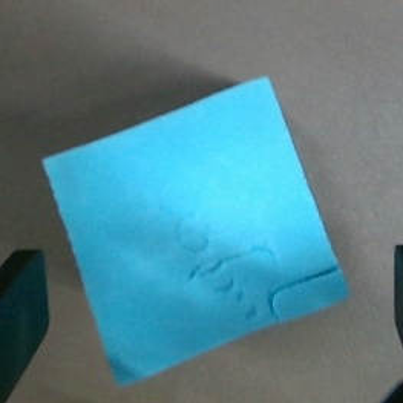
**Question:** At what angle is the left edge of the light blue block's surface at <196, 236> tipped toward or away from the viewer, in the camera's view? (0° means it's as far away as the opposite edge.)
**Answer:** away from the viewer by 4°

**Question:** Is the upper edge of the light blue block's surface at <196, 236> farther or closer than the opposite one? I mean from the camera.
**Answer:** closer

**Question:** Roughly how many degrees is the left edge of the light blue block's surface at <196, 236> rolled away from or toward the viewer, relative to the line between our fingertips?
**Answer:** toward the viewer by 2°

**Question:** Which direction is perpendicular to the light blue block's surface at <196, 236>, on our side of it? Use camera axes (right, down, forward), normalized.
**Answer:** [-0.06, 0.12, -0.99]

